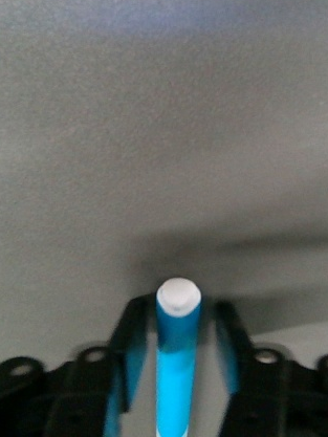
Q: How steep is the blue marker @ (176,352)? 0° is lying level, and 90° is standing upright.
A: 3 deg
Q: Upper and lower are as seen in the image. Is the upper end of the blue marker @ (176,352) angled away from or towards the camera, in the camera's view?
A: towards
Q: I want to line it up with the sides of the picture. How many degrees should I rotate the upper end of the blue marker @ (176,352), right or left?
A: turn it left by 3 deg
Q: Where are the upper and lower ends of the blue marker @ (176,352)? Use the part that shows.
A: (180,278) and (171,436)
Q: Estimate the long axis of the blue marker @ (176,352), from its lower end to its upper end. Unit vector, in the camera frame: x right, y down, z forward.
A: (0.02, -0.82, -0.58)
